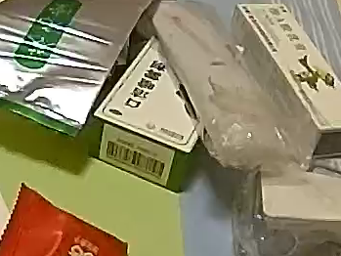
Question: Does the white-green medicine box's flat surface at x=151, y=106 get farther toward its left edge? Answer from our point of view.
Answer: nope

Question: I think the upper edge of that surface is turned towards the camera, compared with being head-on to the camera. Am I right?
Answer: nope

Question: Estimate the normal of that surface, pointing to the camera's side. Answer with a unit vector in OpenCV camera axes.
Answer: (0.18, -0.74, -0.65)

